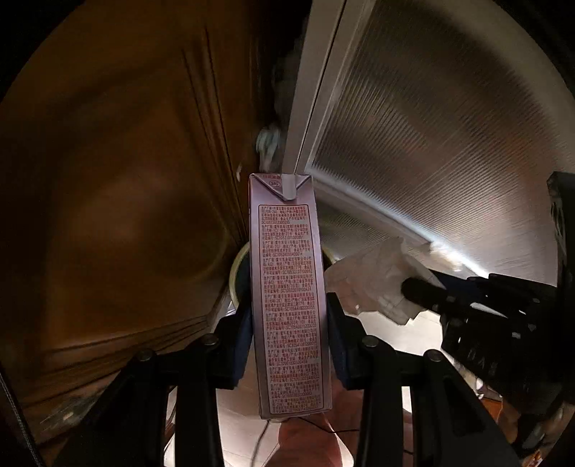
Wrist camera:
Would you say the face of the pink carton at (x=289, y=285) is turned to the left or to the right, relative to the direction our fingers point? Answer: Right.
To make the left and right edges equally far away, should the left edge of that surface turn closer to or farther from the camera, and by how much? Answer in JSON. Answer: {"turn": "farther", "degrees": 9}
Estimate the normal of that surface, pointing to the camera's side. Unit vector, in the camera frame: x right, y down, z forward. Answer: (0.14, -0.34, -0.93)
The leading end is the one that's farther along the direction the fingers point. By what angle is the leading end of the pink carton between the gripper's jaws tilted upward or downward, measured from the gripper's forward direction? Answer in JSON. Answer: {"direction": "up", "degrees": 58}
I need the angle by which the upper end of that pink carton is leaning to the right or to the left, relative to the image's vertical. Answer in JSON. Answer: {"direction": "left", "degrees": 4}
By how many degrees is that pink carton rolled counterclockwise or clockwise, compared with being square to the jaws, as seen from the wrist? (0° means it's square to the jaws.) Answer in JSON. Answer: {"direction": "CCW", "degrees": 5}
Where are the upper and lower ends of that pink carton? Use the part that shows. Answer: (x=279, y=171) and (x=298, y=417)
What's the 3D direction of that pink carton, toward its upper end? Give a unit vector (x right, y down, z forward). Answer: (-0.07, -0.94, 0.33)
